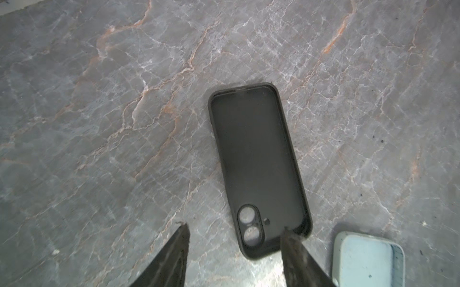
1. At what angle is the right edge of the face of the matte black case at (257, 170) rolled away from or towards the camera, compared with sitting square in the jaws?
7 degrees away
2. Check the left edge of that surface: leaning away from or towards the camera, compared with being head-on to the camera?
Towards
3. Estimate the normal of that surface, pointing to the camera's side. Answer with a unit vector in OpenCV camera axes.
(0.10, -0.08, -0.99)
